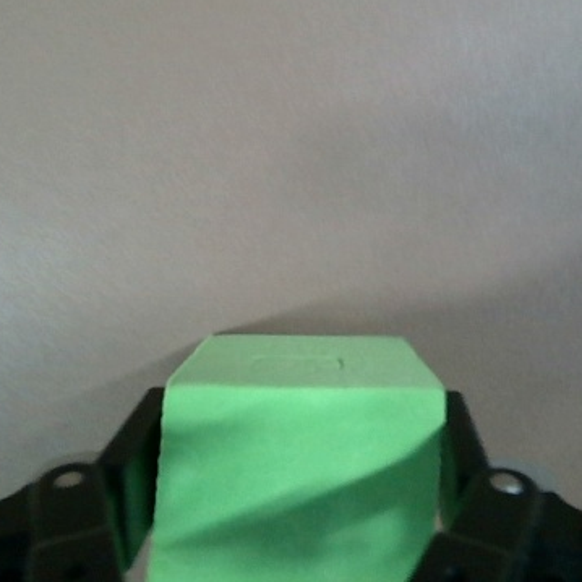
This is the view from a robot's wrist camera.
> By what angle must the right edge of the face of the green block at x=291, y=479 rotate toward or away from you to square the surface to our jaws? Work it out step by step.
Normal (right, down, forward): (0.02, 0.03, -1.00)
Line between the fingertips: (1.00, -0.01, -0.09)
Result: Turn it 6° toward me
